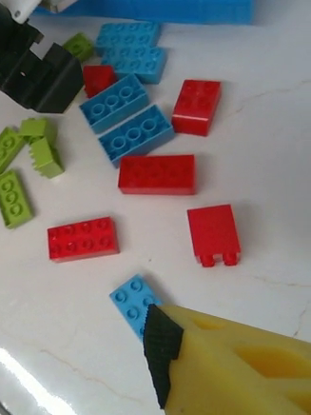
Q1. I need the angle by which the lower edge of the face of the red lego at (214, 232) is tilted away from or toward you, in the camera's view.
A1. 14 degrees toward me.

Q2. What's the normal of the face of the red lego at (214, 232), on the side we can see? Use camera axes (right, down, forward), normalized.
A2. [-0.15, -0.29, -0.94]

